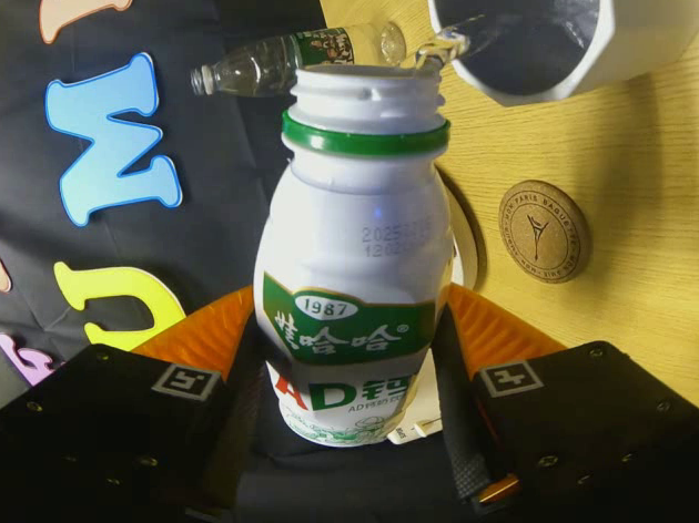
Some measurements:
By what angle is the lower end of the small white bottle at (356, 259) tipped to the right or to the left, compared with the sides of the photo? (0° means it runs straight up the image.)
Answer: 4° left.
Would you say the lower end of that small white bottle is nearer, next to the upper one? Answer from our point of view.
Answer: Nope.
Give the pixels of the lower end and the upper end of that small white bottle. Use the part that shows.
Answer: (342, 446) and (367, 66)
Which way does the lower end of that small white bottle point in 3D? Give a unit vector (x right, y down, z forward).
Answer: [-0.04, 0.88, 0.48]
